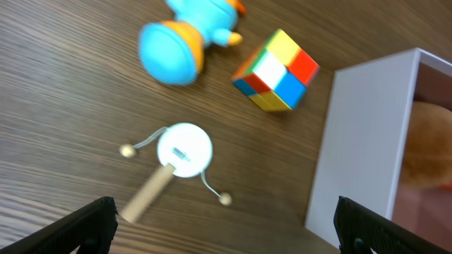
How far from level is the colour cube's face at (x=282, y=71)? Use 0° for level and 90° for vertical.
0 deg
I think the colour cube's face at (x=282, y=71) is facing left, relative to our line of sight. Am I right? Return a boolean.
False
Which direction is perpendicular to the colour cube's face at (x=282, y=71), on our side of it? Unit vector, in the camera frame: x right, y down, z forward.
[0.31, 0.01, -0.95]
